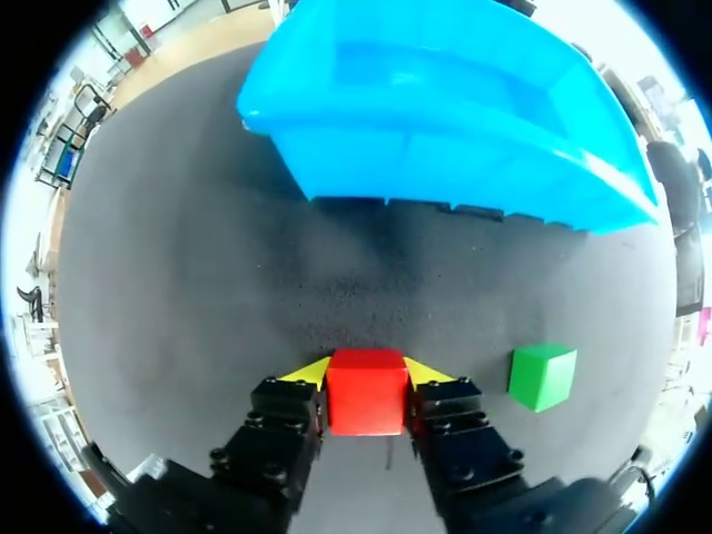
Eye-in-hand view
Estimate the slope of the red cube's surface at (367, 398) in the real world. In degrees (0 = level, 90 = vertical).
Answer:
3°
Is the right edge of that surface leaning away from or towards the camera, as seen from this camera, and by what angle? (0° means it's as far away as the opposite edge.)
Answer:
0°
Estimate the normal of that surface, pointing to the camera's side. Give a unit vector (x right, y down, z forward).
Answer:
(-0.04, -0.14, -0.99)
